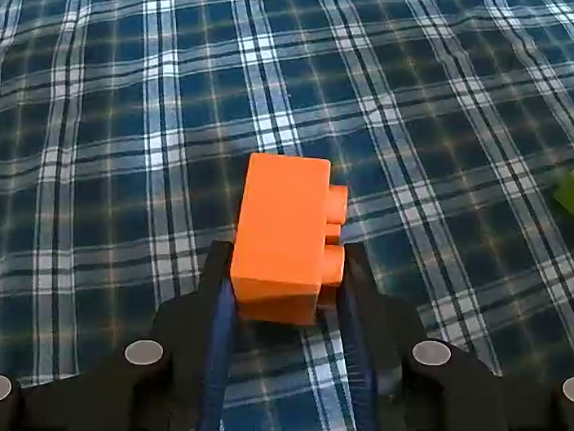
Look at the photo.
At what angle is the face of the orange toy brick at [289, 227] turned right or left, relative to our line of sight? 2 degrees right
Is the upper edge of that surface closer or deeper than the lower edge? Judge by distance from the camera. Deeper
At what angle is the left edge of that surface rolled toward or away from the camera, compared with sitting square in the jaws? 1 degree toward
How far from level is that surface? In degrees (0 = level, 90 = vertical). 2 degrees
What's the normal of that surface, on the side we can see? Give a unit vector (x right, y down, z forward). x=0.03, y=-0.44, z=-0.90
